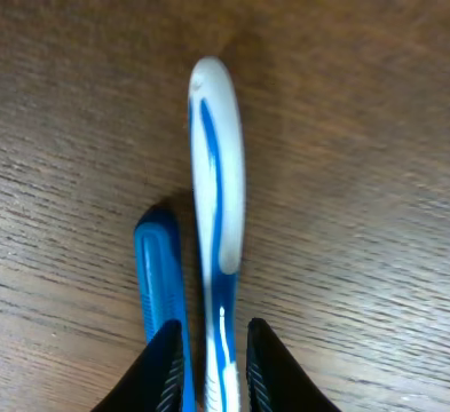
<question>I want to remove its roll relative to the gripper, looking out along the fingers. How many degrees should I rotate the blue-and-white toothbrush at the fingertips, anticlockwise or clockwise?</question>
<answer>turn it 2° clockwise</answer>
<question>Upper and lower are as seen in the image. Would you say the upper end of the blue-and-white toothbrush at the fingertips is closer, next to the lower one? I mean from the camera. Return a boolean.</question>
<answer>true</answer>
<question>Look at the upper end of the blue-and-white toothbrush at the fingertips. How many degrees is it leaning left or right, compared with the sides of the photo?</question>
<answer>1° left</answer>
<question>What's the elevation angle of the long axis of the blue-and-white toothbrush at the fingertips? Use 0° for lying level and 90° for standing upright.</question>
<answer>1°</answer>
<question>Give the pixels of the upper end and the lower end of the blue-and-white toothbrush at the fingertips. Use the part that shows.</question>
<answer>(214, 57) and (223, 411)</answer>
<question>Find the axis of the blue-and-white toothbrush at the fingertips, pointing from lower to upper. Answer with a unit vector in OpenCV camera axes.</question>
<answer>x=-0.01, y=-0.90, z=-0.44</answer>
